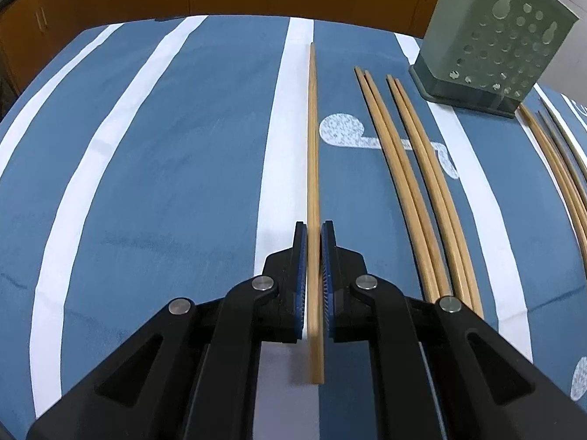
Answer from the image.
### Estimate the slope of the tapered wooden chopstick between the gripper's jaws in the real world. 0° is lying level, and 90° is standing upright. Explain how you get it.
Ends: lower (315,383); upper (312,43)
Axis, upper to lower (right, down, forward): [-0.03, 0.89, -0.45]
Up: [0.07, -0.44, -0.90]
Result: 0 degrees

